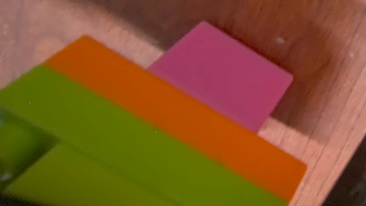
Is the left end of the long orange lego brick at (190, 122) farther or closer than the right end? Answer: Farther.
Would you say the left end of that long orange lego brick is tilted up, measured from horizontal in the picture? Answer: Yes.
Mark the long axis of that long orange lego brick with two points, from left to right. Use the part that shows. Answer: (62, 47) and (299, 185)
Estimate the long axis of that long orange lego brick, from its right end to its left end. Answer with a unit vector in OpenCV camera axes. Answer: (-0.80, -0.57, 0.21)
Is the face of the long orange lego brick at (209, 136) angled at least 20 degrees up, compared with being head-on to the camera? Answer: Yes.
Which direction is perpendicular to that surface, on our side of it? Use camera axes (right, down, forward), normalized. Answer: (0.23, -0.58, -0.78)
